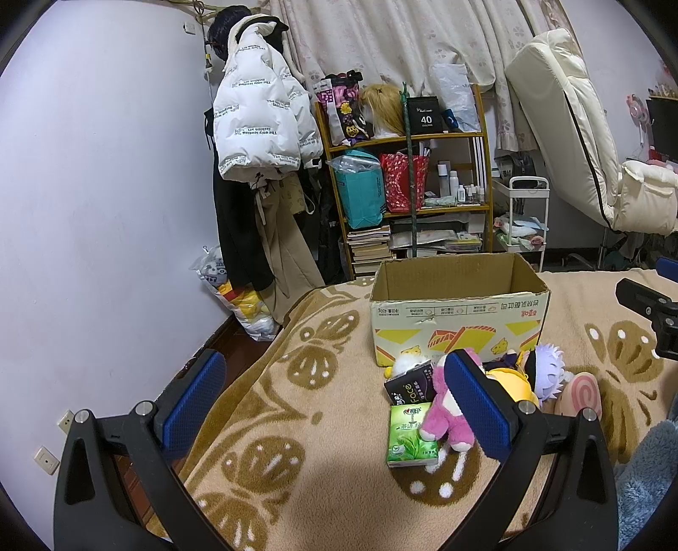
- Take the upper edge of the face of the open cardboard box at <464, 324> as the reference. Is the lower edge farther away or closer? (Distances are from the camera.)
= farther away
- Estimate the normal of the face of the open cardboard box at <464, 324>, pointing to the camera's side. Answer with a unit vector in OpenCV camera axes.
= [-0.25, 0.46, -0.85]
